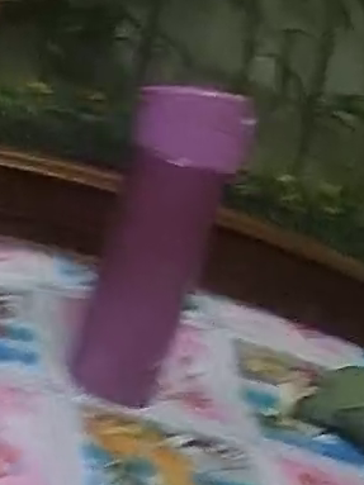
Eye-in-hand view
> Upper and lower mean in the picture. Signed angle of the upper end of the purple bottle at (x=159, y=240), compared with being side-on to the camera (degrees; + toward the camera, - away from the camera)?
15
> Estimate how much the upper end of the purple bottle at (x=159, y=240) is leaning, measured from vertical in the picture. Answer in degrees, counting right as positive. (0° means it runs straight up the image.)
18
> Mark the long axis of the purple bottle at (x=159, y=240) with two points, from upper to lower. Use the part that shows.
(x=206, y=82) and (x=105, y=400)
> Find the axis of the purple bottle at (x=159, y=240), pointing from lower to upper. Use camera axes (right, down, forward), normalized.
[0.34, -0.91, -0.24]
